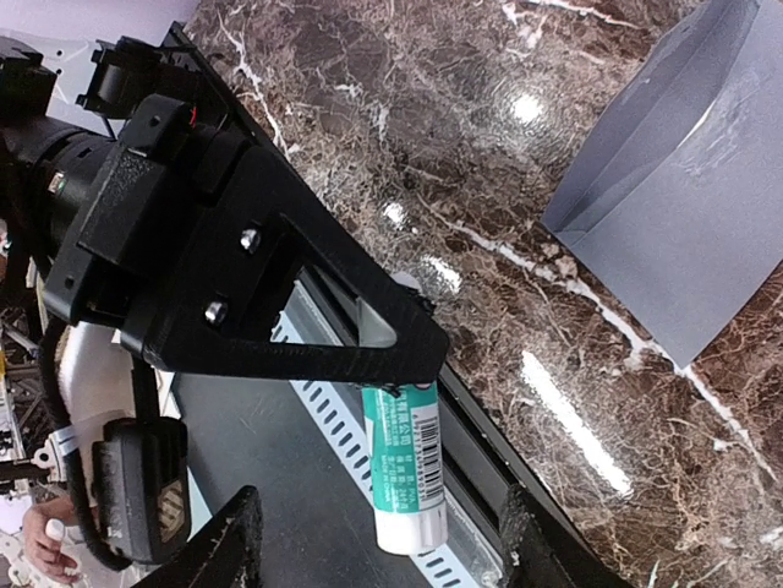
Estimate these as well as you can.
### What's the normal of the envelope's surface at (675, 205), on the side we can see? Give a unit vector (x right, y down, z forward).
(-0.54, 0.02, -0.84)

